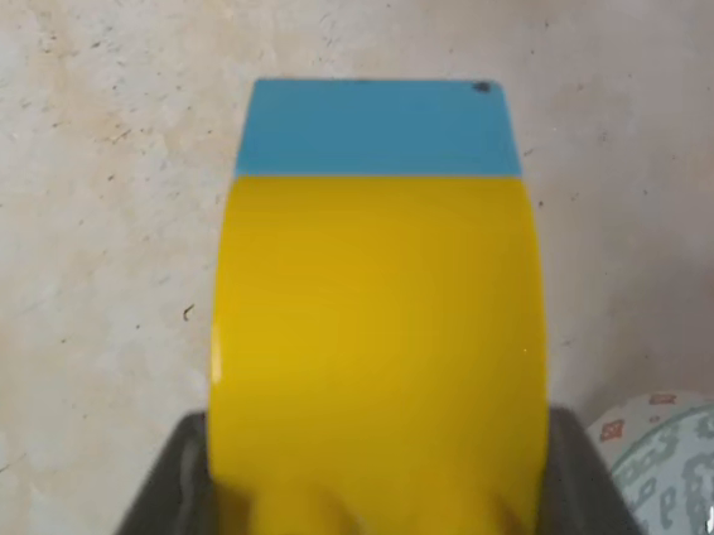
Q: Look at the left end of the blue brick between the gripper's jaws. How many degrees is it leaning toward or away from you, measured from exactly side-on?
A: 2° toward
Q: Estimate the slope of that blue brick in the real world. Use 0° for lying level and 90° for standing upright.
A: 16°
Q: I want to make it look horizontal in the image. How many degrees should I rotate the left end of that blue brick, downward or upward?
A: turn it 1° up
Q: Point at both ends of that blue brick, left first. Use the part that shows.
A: [234, 135] and [520, 131]
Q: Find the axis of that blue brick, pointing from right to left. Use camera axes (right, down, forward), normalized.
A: [-1.00, 0.01, -0.01]
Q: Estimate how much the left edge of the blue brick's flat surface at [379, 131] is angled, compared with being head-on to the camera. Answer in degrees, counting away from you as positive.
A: -1
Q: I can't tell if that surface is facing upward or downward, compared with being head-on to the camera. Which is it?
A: up
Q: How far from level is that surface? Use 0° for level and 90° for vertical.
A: 70°
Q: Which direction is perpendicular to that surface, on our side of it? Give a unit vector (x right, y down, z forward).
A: [0.00, -0.73, -0.68]
